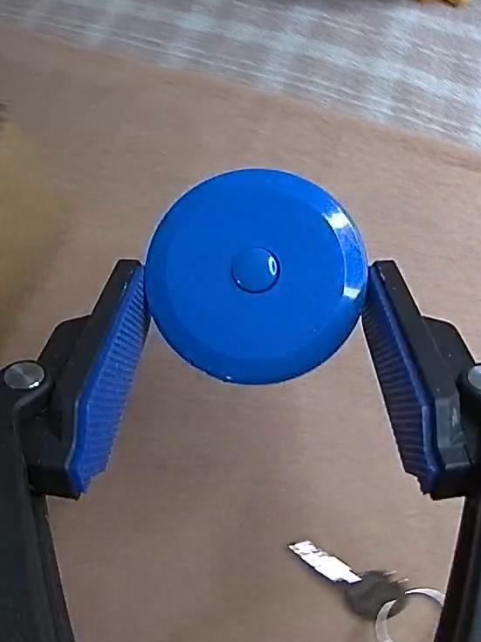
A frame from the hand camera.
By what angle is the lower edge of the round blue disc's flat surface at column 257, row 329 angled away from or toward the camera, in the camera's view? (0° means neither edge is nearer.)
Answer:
2 degrees away
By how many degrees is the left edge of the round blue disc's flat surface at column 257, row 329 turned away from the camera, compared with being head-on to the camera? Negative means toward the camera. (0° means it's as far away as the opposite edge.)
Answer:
5
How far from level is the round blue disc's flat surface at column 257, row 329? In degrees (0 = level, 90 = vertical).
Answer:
15 degrees
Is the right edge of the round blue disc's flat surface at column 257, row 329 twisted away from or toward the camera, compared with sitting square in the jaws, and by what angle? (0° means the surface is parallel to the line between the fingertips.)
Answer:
5 degrees toward
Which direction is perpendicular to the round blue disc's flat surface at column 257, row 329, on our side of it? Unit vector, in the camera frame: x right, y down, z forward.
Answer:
x=-0.11, y=0.02, z=-0.99
